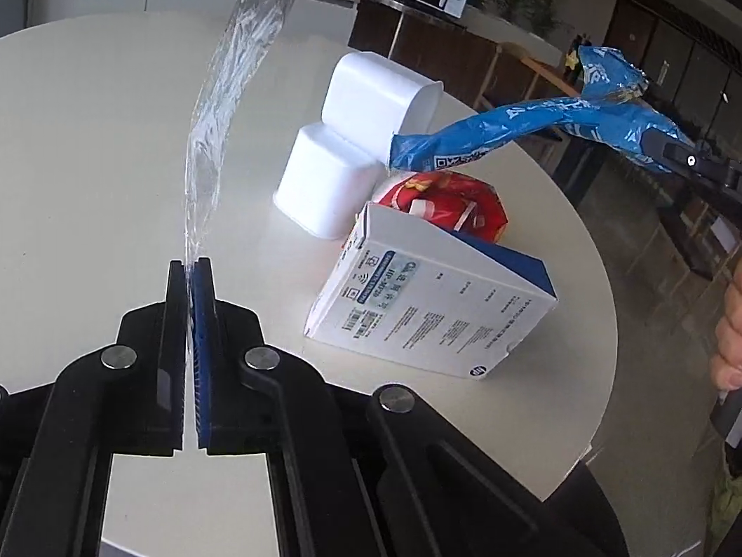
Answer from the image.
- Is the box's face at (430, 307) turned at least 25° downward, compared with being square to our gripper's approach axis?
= no
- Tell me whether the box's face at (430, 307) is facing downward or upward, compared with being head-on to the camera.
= down
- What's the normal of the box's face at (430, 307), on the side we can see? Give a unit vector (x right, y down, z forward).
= [0.00, 0.69, -0.73]
